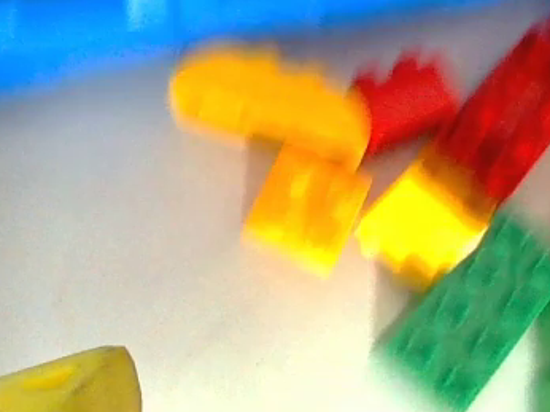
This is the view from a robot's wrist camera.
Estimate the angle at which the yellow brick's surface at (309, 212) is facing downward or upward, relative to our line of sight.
3° upward
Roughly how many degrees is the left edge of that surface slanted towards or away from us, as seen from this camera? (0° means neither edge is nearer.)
4° towards us
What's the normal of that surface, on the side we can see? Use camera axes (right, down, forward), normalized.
x=0.02, y=-0.06, z=-1.00
